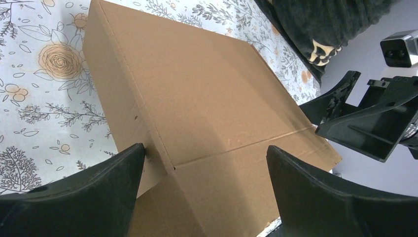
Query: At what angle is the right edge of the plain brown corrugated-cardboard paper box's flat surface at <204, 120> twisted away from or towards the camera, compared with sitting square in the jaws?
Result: 33° away
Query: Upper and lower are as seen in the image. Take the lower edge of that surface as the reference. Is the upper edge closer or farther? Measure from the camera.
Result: farther
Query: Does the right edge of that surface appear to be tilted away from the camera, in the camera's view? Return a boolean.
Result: true
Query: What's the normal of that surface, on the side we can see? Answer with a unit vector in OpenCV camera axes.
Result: (0.55, -0.53, -0.64)
